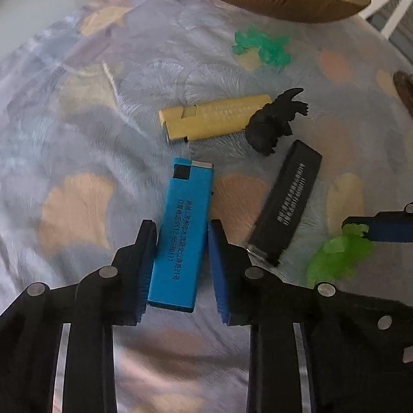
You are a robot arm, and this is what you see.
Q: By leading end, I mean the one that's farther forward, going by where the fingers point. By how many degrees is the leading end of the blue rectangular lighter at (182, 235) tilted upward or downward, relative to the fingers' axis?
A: upward by 48°
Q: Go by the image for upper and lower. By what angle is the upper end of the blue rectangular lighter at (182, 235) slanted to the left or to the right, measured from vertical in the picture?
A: to the right by 8°
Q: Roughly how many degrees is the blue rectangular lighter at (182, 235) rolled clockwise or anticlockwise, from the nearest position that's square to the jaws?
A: clockwise by 10°
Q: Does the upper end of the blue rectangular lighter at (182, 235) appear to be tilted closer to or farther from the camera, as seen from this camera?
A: farther from the camera
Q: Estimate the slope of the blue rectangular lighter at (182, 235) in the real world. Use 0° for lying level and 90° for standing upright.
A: 5°
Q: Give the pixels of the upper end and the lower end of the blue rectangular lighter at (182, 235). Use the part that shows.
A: (192, 159) and (172, 309)
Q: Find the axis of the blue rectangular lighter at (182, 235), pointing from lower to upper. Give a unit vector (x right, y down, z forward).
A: [0.09, -0.95, 0.30]
